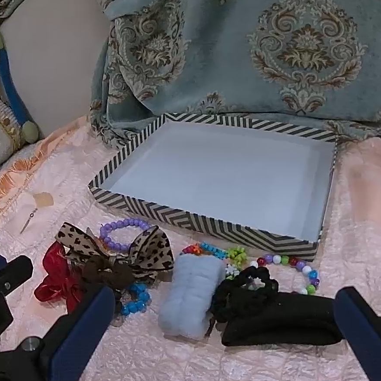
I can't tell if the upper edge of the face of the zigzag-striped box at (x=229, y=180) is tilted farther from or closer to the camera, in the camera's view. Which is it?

farther

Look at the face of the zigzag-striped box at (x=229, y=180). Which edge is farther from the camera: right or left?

left

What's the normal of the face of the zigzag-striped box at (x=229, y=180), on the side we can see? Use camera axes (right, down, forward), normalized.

[-0.21, -0.72, -0.67]

